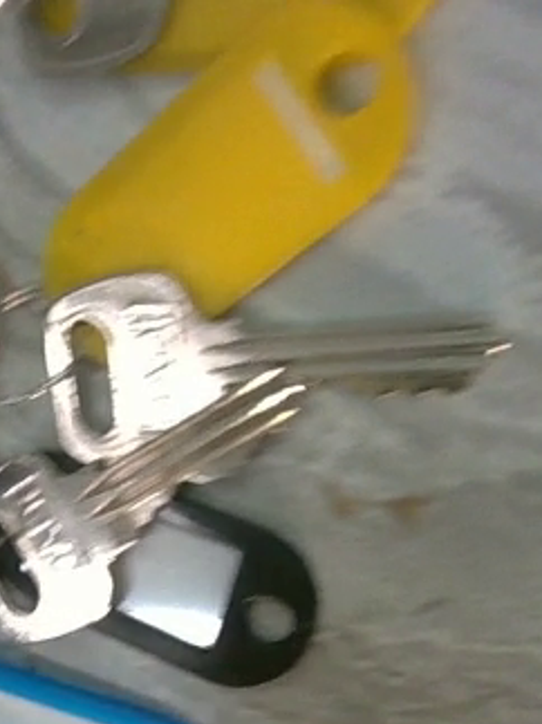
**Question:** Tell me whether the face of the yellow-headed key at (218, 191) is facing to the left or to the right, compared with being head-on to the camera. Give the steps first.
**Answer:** Normal (right, down, forward): [-0.23, 0.17, -0.96]
Result: Left.

